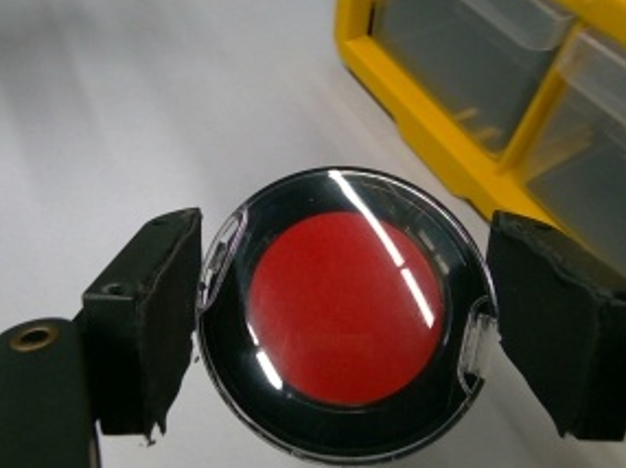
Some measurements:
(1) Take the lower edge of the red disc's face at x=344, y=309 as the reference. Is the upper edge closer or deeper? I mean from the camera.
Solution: Deeper.
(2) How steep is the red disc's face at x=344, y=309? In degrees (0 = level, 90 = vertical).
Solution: 14 degrees.
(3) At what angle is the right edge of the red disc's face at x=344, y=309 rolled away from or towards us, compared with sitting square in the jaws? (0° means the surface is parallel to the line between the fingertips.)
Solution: Towards by 5 degrees.
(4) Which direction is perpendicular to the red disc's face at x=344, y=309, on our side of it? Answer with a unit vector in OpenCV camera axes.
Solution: x=-0.04, y=-0.31, z=-0.95
